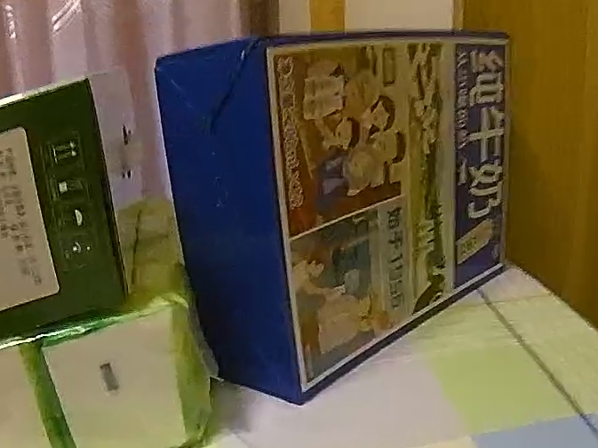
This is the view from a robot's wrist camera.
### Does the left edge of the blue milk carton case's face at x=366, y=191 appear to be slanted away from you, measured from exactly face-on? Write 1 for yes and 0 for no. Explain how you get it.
Normal (right, down, forward): (0.73, 0.10, -0.67)
Result: 0

